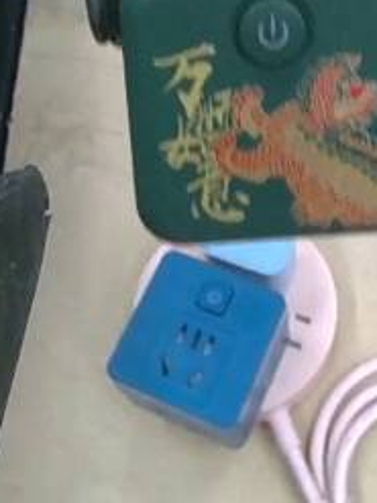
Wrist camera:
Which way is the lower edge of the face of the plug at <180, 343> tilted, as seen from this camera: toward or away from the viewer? toward the viewer
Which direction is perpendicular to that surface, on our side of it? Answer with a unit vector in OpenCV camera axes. (-0.12, -0.32, -0.94)
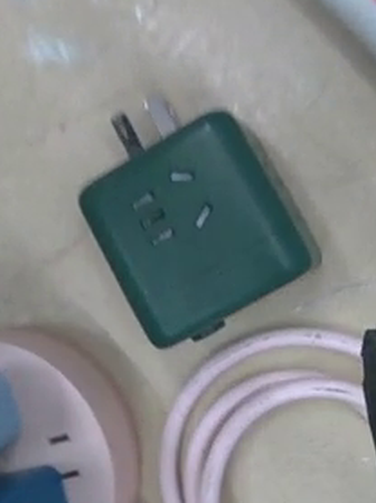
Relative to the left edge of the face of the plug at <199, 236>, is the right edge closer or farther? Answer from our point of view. closer
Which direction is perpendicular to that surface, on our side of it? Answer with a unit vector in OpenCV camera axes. (-0.25, 0.04, -0.97)
